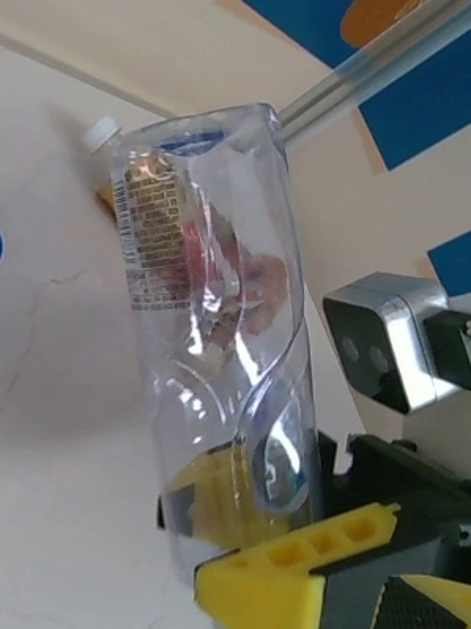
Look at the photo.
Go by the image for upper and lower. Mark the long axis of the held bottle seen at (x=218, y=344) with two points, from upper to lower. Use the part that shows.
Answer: (x=187, y=115) and (x=248, y=570)
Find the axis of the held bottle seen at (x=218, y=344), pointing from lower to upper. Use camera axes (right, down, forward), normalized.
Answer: [-0.13, -0.97, -0.22]
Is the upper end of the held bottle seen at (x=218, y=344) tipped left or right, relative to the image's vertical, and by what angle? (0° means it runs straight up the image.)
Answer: left by 8 deg
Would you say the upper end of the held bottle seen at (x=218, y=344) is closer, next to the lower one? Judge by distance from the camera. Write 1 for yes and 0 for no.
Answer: 1
